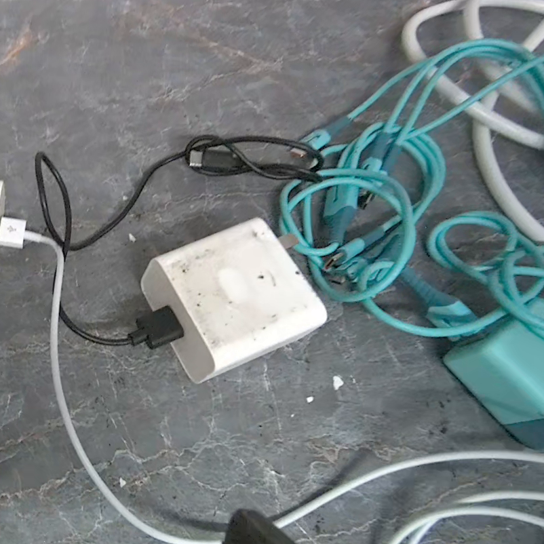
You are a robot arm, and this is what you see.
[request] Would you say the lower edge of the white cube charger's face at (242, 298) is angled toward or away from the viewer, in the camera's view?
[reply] Toward.
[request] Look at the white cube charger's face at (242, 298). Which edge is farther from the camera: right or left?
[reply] Right.
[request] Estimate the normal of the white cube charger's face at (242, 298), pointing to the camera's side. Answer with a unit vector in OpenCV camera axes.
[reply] x=0.42, y=-0.45, z=-0.79
